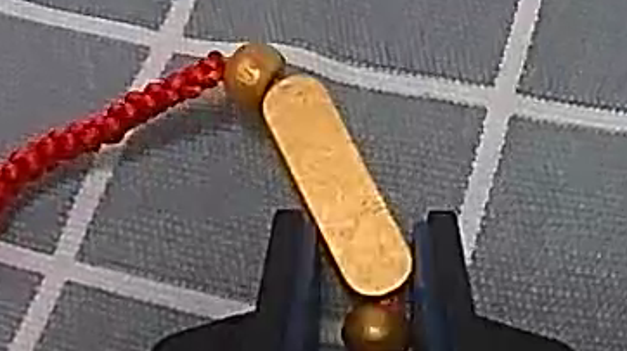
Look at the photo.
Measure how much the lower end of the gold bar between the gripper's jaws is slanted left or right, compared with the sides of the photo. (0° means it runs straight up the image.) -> right by 27 degrees
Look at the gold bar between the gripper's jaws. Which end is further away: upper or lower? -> the upper end
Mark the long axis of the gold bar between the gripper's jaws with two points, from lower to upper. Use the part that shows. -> column 393, row 293 and column 282, row 78
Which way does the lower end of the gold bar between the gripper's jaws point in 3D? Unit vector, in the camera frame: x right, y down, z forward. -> x=0.41, y=0.82, z=-0.41
